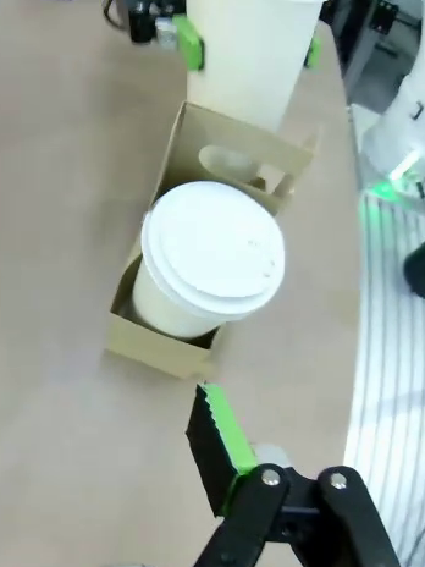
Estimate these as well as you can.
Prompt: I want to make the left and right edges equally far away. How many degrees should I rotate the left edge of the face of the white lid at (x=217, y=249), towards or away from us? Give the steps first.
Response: Normal (right, down, forward): [0.28, -0.41, -0.87]
Result: Turn it away from us by 19°.

